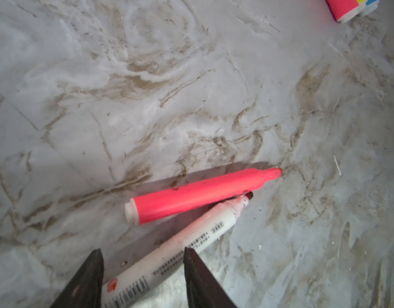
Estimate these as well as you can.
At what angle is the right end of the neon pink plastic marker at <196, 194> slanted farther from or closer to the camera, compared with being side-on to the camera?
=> 35° farther
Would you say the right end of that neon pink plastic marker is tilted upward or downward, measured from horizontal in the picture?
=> up
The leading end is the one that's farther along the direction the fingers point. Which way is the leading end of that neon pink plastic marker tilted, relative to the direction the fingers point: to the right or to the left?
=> right
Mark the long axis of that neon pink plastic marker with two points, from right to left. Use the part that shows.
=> <282, 170> and <125, 215>
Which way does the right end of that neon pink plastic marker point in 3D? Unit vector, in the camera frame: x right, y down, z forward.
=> x=0.83, y=-0.17, z=0.53
